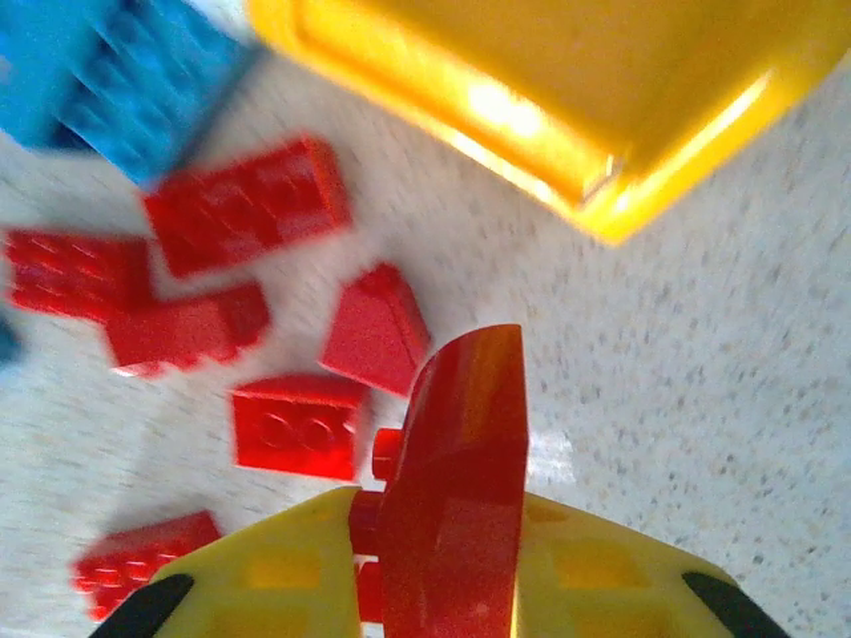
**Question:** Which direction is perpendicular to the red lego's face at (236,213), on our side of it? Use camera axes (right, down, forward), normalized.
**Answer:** (-0.16, 0.26, -0.95)

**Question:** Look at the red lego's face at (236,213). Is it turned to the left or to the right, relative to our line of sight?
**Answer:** To the left.

